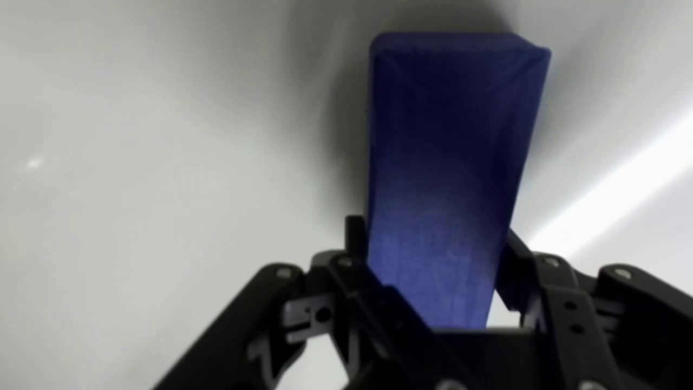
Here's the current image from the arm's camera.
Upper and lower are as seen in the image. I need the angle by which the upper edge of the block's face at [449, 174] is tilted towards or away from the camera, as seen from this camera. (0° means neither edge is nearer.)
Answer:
21° towards.
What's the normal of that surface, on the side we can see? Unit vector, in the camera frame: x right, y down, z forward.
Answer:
(-0.05, 0.40, -0.91)
